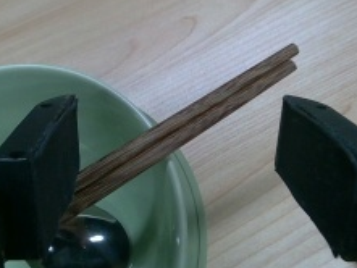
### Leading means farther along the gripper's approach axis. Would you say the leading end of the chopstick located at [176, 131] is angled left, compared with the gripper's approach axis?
no

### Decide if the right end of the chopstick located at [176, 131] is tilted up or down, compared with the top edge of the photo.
up

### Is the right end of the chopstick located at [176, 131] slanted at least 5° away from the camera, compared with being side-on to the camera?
yes

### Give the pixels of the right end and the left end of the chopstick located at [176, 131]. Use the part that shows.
[300, 53] and [55, 206]

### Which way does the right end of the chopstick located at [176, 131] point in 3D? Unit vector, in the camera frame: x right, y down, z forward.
x=0.82, y=-0.52, z=0.22

